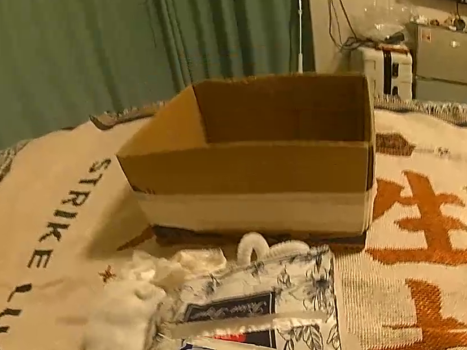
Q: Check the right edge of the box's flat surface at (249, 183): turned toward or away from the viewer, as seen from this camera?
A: Toward
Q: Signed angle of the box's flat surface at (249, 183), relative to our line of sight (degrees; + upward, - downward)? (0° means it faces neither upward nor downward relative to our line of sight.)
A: -33
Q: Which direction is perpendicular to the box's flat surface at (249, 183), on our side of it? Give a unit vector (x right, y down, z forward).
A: x=-0.25, y=0.51, z=-0.82
